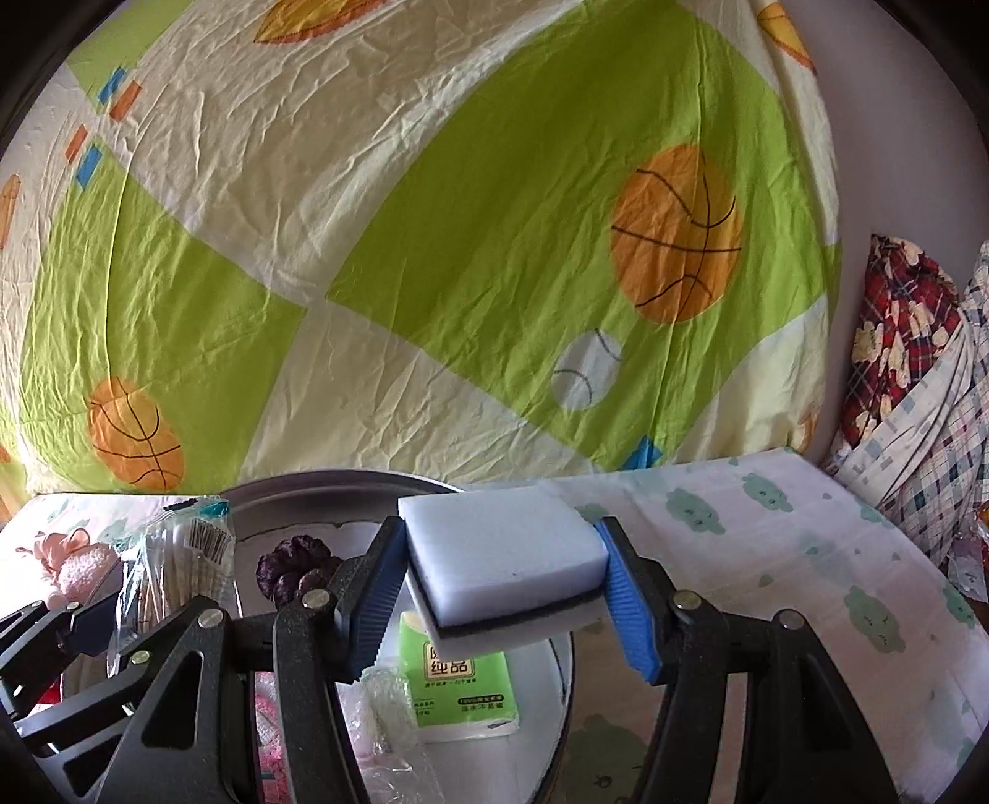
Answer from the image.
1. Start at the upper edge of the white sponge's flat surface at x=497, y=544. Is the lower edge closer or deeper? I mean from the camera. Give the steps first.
Normal (right, down, forward): x=0.05, y=-0.95, z=-0.30
Result: Closer
